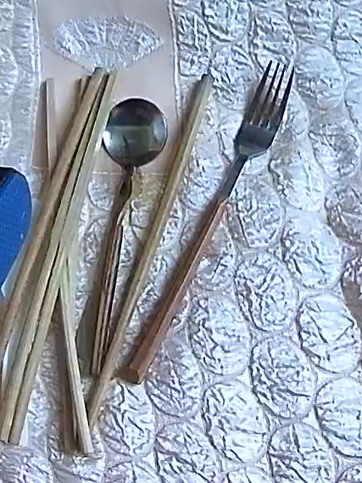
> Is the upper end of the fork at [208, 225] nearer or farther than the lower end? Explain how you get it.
Ends: upper [286, 66]; lower [127, 380]
Axis, lower to upper (right, down, forward): (0.44, -0.85, 0.27)
Result: farther
